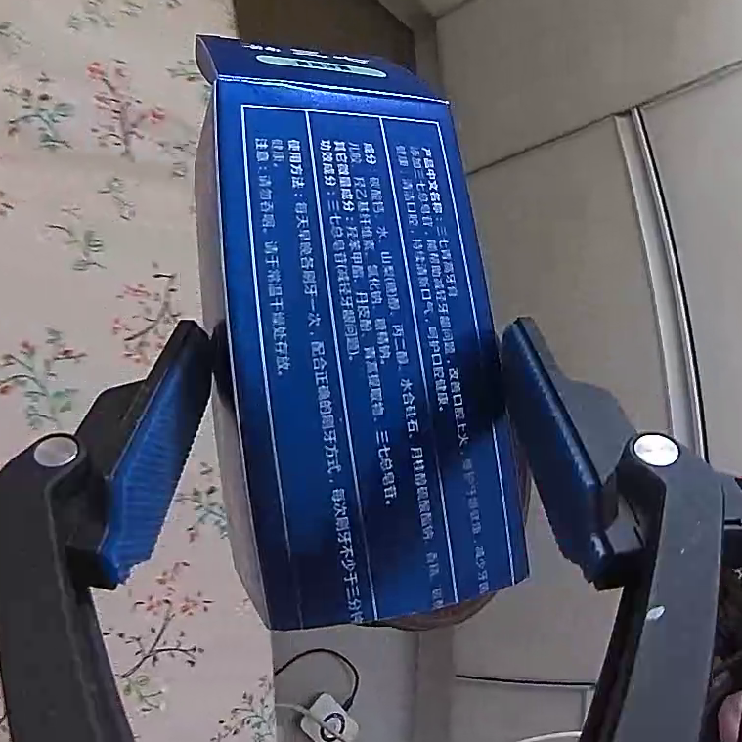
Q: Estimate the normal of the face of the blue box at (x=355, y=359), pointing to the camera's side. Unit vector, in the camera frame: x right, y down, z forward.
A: (0.35, -0.07, -0.93)
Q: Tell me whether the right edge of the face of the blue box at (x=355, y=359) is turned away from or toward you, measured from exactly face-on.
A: Away
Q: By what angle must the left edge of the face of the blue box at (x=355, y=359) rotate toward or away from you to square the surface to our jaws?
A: Turn it away from me by 18 deg
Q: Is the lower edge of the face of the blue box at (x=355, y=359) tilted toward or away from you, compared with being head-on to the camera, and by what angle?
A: Toward by 6 deg
